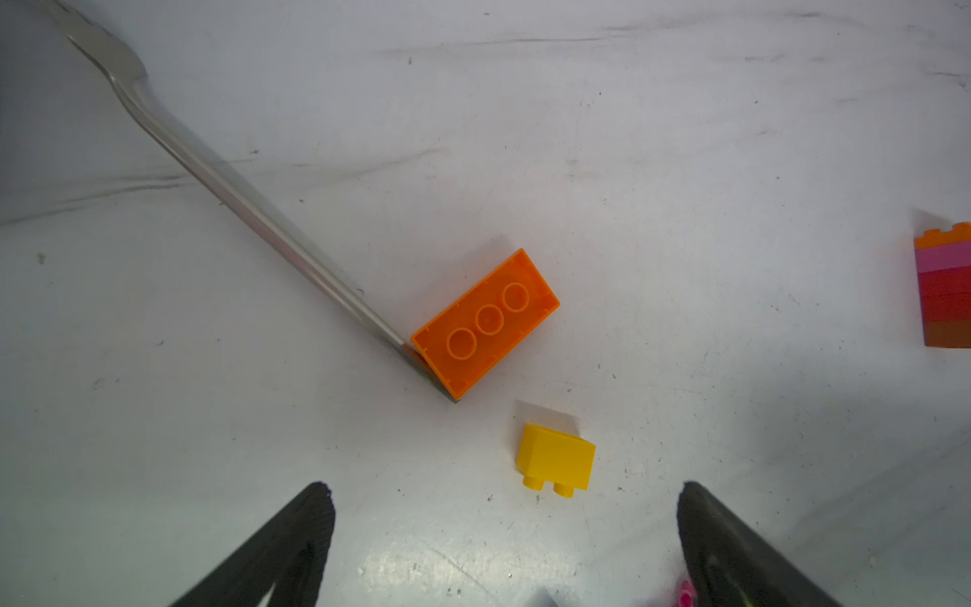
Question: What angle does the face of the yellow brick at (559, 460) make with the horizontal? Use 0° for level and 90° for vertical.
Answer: 2 degrees.

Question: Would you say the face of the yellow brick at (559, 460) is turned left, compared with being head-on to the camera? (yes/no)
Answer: No.

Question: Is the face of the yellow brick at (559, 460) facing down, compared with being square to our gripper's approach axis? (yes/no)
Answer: No.

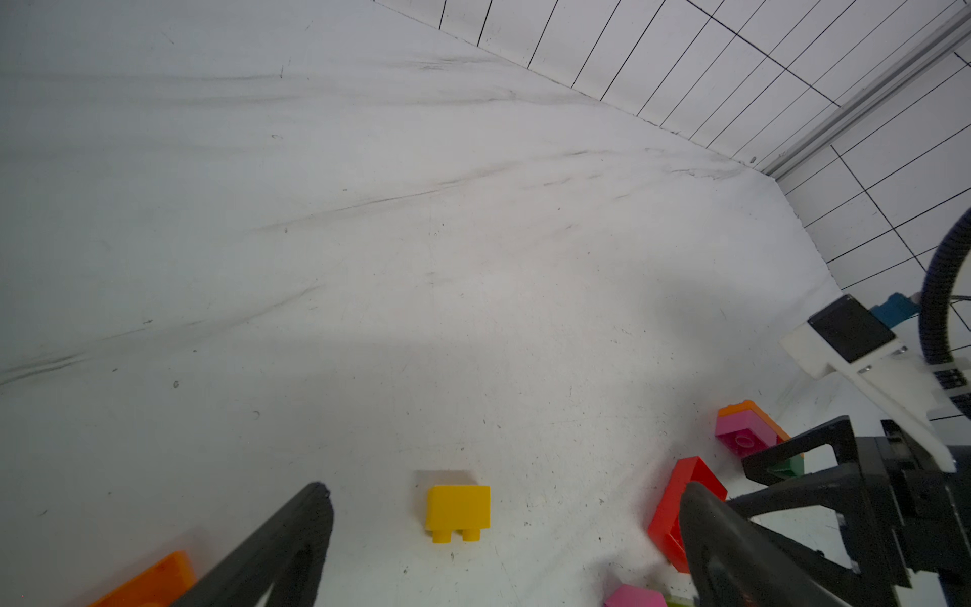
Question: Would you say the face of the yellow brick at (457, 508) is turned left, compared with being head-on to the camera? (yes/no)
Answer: No.

